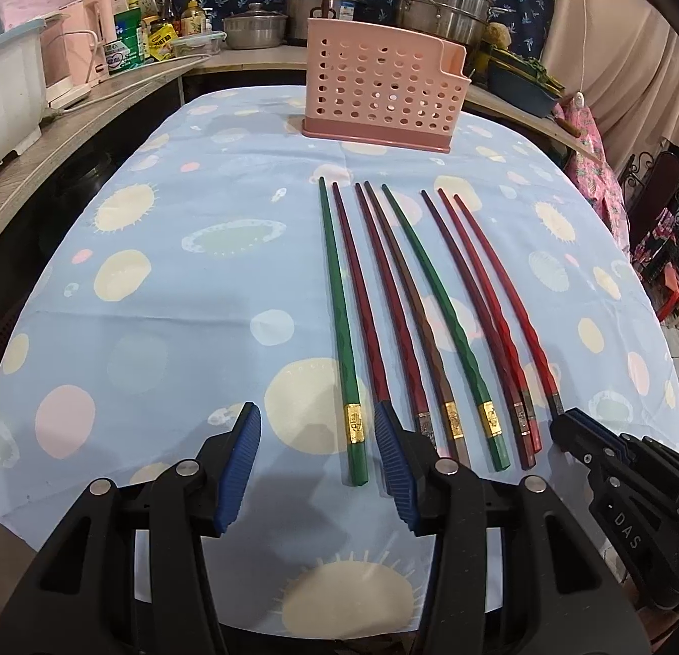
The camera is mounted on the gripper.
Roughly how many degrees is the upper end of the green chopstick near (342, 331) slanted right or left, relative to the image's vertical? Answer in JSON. {"direction": "left", "degrees": 7}
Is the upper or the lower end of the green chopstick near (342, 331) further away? upper
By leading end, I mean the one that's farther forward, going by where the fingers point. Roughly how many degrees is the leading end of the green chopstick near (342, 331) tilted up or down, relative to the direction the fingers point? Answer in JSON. {"direction": "up", "degrees": 43}
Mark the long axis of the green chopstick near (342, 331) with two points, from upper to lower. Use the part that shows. (320, 177) and (360, 485)
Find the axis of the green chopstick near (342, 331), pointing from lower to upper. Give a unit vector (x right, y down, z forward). (-0.11, -0.85, 0.51)
